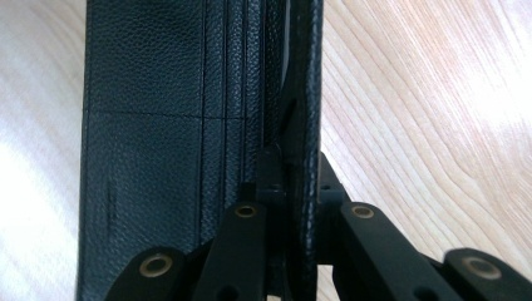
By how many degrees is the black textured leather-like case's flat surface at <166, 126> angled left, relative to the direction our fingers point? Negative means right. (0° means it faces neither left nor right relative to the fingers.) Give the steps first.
Normal (right, down, forward): x=0.14, y=-0.02, z=-0.99
Fingers: x=-0.01, y=-0.31, z=0.95
Result: -8
